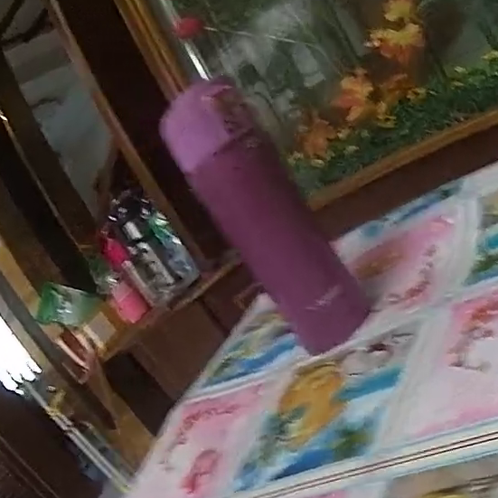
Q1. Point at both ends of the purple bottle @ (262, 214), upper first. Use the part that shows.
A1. (185, 89) and (347, 338)

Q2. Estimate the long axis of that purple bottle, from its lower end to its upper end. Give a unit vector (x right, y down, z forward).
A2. [-0.59, -0.79, -0.14]

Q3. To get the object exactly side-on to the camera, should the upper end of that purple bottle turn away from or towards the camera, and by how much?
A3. turn it 7 deg away from the camera

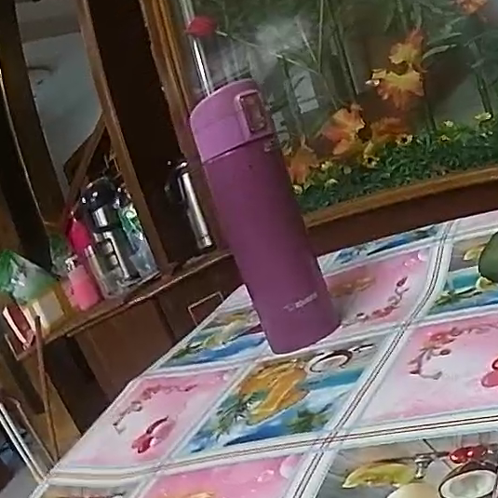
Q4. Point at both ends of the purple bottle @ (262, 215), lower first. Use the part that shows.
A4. (310, 344) and (222, 86)

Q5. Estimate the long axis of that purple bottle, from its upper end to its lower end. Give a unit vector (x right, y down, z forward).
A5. [0.38, 0.92, 0.15]

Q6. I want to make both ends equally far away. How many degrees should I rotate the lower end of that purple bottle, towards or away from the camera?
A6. turn it 6 deg towards the camera

